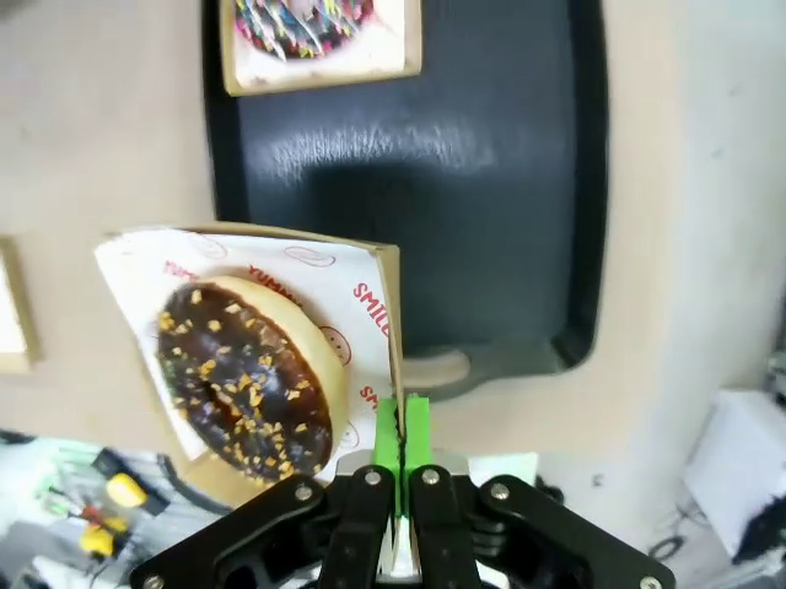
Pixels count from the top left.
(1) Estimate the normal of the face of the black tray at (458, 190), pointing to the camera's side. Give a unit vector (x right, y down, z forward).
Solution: x=-0.01, y=0.34, z=-0.94
